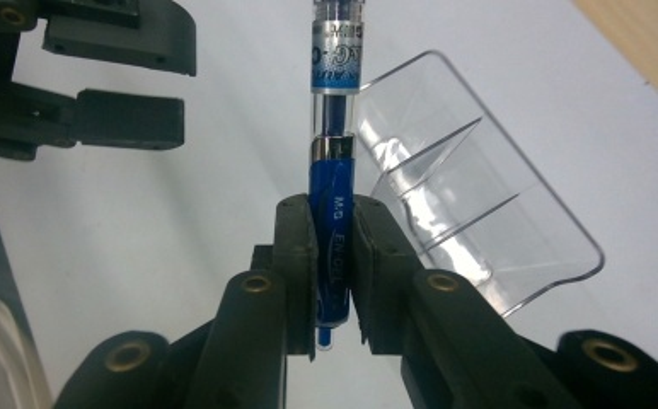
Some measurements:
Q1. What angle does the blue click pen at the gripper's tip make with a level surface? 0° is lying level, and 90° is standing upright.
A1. 28°

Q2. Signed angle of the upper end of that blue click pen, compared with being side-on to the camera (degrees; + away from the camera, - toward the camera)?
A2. -13

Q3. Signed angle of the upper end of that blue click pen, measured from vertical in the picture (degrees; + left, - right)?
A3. -1

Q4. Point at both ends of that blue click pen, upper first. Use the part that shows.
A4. 334,0 and 331,349

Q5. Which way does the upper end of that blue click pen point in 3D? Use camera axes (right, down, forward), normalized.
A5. [0.01, -0.97, -0.25]

